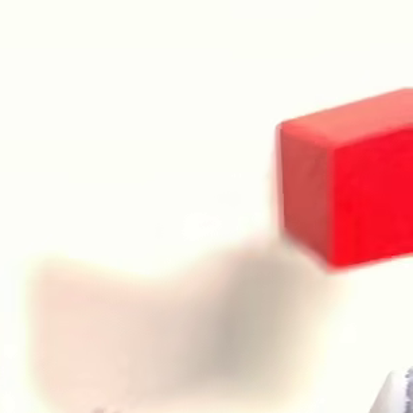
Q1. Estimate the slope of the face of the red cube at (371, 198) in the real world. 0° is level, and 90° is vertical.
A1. 1°

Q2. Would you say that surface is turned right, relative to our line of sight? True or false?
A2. true

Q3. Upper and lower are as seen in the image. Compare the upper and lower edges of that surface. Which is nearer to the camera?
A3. upper

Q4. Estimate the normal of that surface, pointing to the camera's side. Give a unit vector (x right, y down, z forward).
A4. x=0.23, y=0.29, z=-0.93

